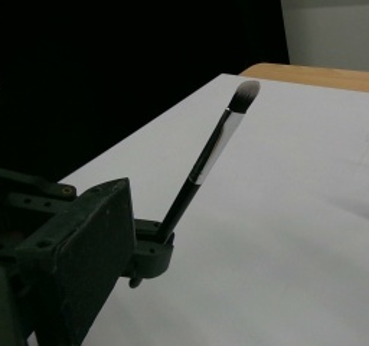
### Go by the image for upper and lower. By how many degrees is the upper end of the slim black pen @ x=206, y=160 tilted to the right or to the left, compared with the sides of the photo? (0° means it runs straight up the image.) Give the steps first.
Ends: upper x=254, y=79; lower x=158, y=240
Result: To the right by 31°

